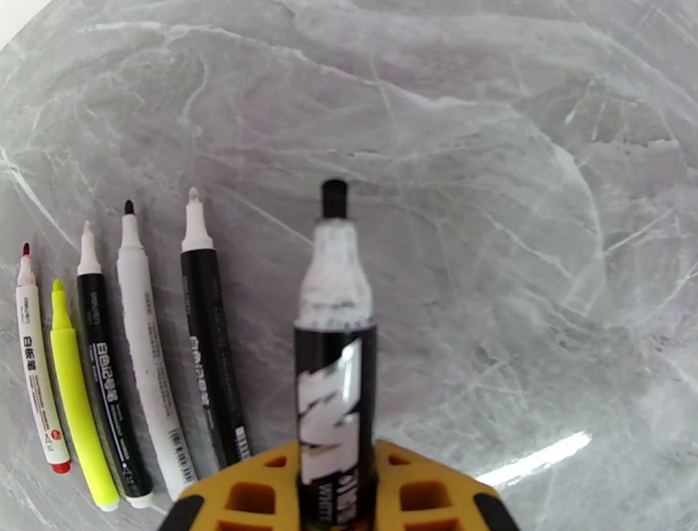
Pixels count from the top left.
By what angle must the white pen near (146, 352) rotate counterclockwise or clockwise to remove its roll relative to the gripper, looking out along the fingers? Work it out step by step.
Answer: Ends: upper (129, 200); lower (188, 497)
Axis, lower to upper (right, down, forward): (-0.21, -0.97, 0.13)
Fingers: (-0.02, -0.44, 0.90)
Result: Turn it 15 deg clockwise.
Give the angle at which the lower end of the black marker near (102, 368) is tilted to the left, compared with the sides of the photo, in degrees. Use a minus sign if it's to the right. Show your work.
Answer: Ends: lower (145, 508); upper (88, 222)
Result: -11
